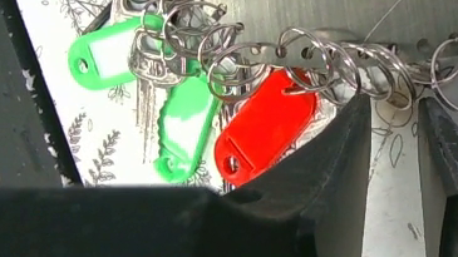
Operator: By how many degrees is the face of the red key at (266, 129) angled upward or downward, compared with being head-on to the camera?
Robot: Down by 11 deg.
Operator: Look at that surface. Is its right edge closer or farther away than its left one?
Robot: Closer.
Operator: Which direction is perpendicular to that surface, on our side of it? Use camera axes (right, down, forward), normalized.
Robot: [-0.62, 0.16, -0.77]
